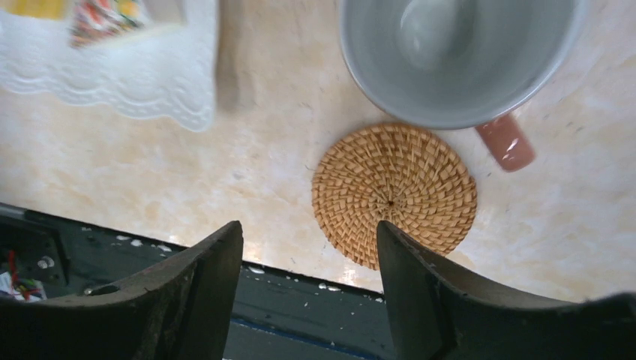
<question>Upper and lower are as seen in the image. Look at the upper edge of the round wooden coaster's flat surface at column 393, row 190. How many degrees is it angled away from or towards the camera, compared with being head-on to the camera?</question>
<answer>22° towards.</answer>
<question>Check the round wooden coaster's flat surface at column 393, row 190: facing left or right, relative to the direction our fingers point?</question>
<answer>Left.</answer>
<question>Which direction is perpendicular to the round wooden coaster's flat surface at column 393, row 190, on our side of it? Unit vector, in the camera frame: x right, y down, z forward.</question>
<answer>(-0.29, 0.34, -0.89)</answer>
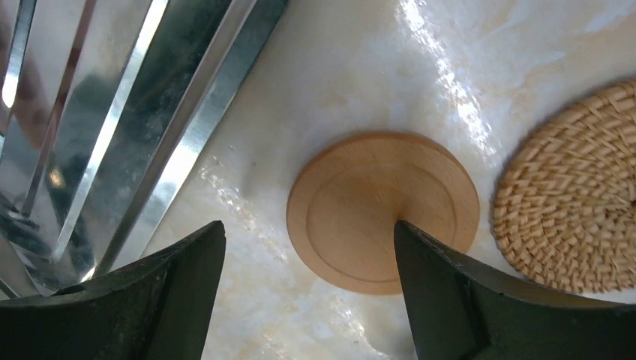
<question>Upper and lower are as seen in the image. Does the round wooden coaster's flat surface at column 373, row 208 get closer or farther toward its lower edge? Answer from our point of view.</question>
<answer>Farther.</answer>
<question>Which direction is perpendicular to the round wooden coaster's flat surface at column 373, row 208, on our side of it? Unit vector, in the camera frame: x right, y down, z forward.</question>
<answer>(-0.09, 0.45, -0.89)</answer>
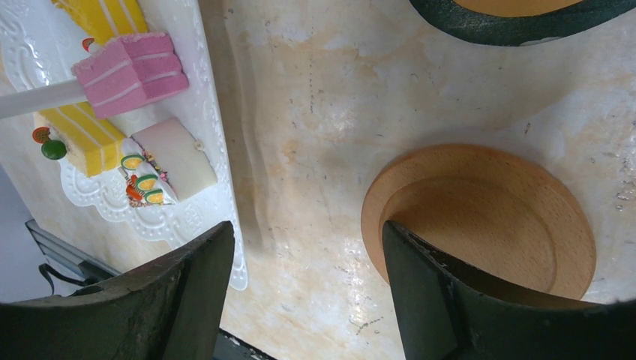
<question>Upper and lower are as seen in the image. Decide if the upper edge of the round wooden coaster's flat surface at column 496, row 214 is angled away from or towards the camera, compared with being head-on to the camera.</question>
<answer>Towards.</answer>
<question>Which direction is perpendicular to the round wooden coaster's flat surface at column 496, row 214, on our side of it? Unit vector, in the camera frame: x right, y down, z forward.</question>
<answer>(-0.51, 0.33, -0.79)</answer>
